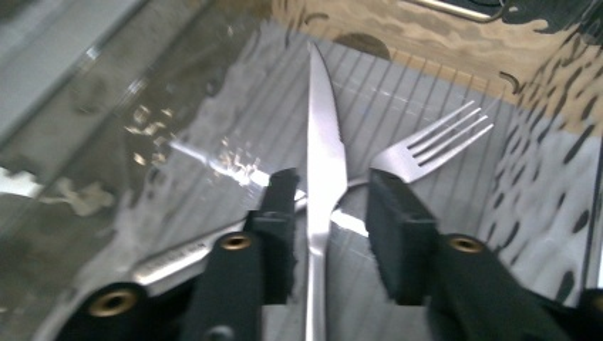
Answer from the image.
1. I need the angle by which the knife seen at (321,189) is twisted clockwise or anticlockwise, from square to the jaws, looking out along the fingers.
Clockwise by 4°
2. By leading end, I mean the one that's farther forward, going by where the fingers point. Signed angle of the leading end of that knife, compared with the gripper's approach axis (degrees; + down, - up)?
-51
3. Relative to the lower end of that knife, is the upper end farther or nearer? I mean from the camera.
Farther
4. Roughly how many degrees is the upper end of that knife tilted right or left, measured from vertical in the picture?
Right by 2°
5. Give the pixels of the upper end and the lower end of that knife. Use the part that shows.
(326,44) and (315,340)
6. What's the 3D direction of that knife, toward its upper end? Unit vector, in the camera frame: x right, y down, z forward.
x=0.06, y=-0.93, z=0.37
